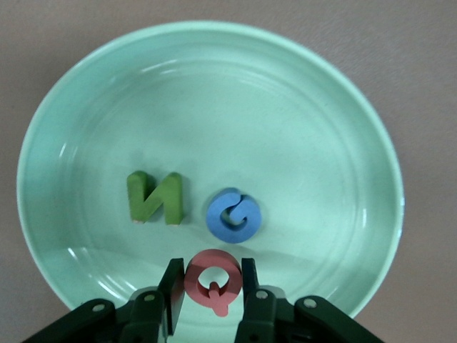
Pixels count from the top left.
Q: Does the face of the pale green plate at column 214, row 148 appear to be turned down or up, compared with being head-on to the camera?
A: Down.
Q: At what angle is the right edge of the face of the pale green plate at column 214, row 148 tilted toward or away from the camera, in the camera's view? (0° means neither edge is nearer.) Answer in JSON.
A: {"direction": "toward", "degrees": 6}
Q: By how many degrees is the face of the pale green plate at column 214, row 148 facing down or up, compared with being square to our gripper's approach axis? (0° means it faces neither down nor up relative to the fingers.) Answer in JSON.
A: {"direction": "down", "degrees": 12}
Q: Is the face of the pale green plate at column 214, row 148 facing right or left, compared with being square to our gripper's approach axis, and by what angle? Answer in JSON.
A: {"direction": "left", "degrees": 4}
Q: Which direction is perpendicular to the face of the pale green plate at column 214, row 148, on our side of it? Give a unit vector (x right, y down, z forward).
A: [-0.06, 0.32, -0.95]
